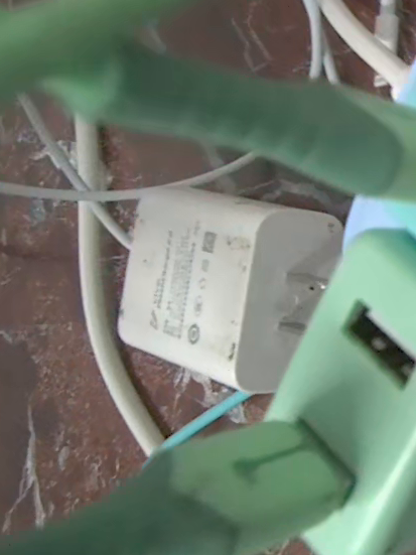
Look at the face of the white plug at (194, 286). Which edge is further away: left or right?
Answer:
Left
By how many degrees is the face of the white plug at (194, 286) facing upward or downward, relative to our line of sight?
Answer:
3° up
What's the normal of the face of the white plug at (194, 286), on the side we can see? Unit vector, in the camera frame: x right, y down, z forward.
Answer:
x=-0.87, y=-0.03, z=-0.49
